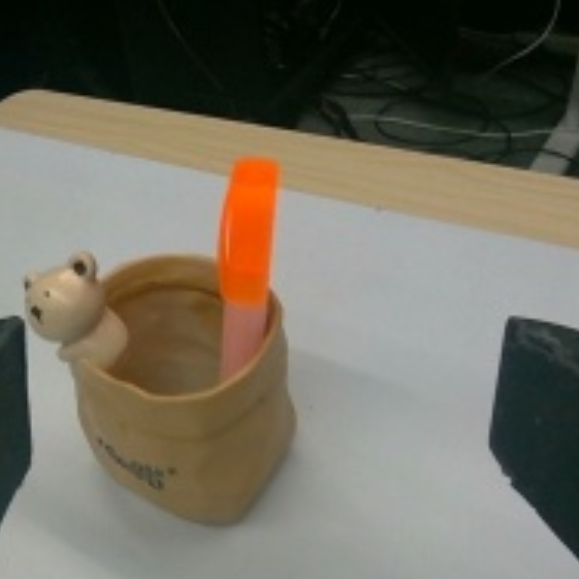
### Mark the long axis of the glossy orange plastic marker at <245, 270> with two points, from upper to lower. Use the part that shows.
<252, 158> and <239, 380>

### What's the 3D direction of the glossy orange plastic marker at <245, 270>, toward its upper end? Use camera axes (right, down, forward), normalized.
(0.08, -0.85, -0.52)

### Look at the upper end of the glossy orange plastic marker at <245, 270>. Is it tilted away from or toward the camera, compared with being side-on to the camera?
Toward.

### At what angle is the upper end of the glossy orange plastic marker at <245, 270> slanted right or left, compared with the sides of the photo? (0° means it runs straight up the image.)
Right by 3 degrees.

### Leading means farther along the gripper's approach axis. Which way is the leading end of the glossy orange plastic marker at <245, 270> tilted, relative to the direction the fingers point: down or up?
Down.

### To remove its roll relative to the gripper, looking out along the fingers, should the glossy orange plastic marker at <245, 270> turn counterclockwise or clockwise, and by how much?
0 degrees.

